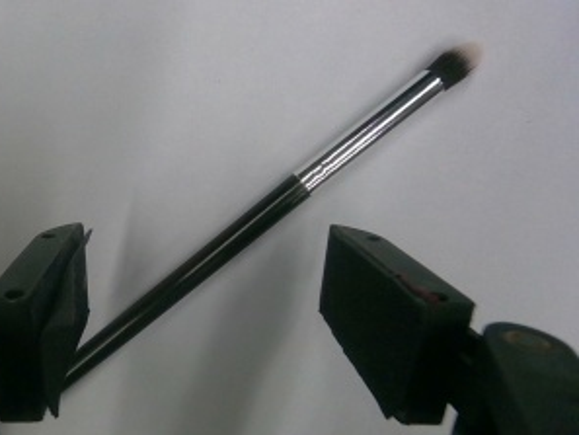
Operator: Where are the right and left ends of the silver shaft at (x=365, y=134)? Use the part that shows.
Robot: (x=437, y=76) and (x=303, y=183)
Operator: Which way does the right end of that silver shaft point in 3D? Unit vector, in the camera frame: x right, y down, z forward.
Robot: x=0.78, y=-0.63, z=0.06
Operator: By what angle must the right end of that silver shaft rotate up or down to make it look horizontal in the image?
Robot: Turn it down by 39°
